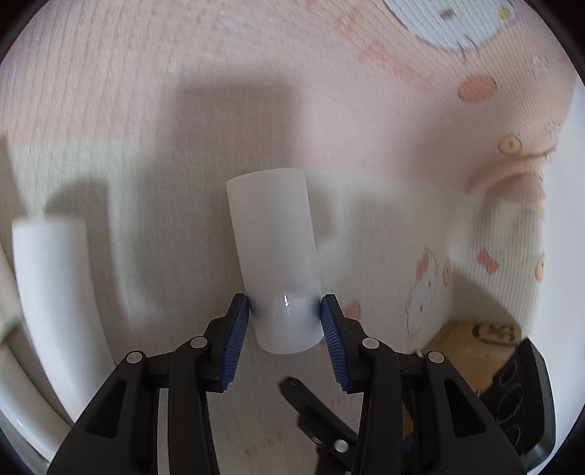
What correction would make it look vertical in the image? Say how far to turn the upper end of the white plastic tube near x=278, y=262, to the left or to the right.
Turn it to the right by 7°.

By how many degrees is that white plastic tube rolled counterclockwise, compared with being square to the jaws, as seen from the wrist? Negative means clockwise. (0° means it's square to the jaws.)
7

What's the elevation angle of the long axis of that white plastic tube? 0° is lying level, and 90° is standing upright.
4°.

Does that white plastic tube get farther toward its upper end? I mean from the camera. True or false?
False.

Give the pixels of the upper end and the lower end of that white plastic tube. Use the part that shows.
x=266, y=169 and x=290, y=354

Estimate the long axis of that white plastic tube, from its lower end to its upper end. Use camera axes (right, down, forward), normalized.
(-0.11, -0.98, -0.13)

